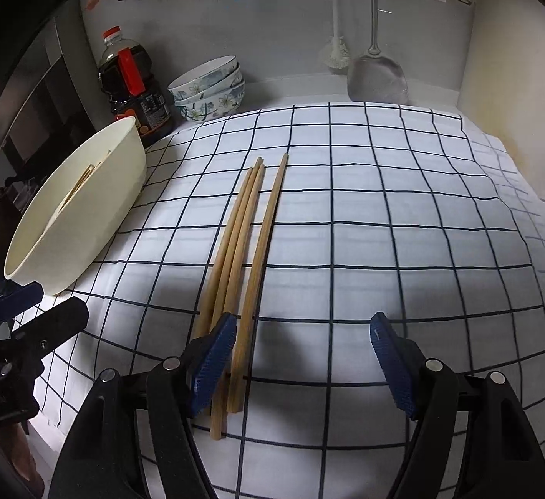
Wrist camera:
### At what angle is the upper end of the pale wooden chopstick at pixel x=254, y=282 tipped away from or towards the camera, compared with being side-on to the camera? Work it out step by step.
Ends: upper x=286, y=153; lower x=231, y=412
Axis, lower to upper (right, down, forward): [0.17, -0.83, 0.54]
Result: away from the camera by 34°

